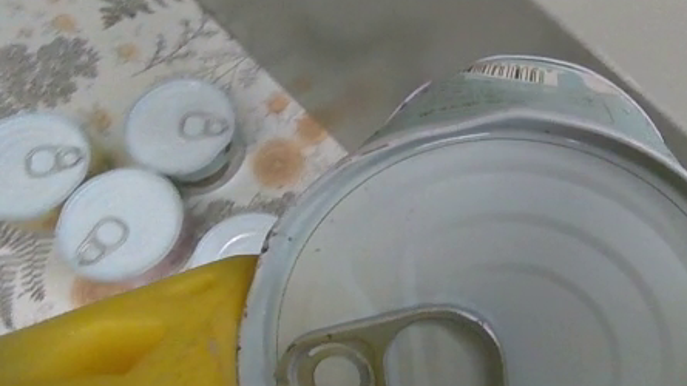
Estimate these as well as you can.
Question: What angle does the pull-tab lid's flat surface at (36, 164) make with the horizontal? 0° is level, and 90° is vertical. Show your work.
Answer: Normal (right, down, forward): (0.03, -0.21, -0.98)
Up: (0.01, -0.24, -0.97)
Result: 2°

